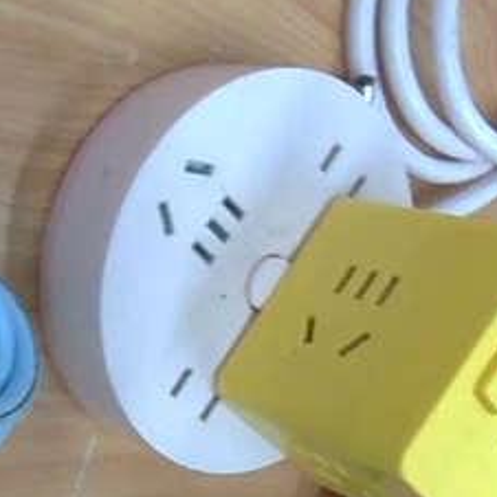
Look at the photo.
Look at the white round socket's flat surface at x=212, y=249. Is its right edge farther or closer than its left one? Farther.
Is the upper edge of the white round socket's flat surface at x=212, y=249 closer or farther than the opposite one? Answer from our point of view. Closer.
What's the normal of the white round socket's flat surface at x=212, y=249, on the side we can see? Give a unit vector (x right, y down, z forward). [0.65, 0.16, -0.74]
